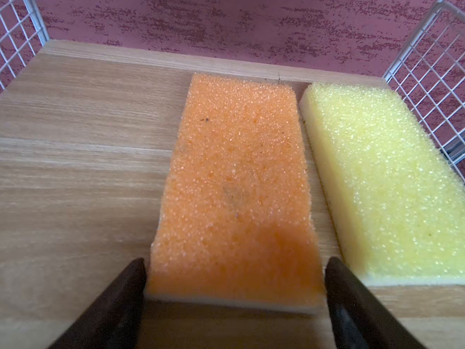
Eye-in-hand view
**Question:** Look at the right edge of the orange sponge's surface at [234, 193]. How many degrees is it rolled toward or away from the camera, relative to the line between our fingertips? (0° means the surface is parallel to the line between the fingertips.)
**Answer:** away from the camera by 6 degrees

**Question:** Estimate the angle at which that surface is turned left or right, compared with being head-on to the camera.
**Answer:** right by 8 degrees

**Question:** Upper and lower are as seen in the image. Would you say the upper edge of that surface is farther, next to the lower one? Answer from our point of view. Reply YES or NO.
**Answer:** YES

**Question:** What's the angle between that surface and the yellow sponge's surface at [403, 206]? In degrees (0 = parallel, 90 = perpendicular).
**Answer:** 4 degrees

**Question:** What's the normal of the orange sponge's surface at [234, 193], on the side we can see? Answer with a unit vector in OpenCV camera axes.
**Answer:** (0.11, -0.53, -0.84)

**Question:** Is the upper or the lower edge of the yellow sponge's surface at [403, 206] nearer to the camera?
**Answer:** the lower edge

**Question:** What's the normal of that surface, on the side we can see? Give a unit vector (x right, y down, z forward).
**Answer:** (0.05, -0.49, -0.87)

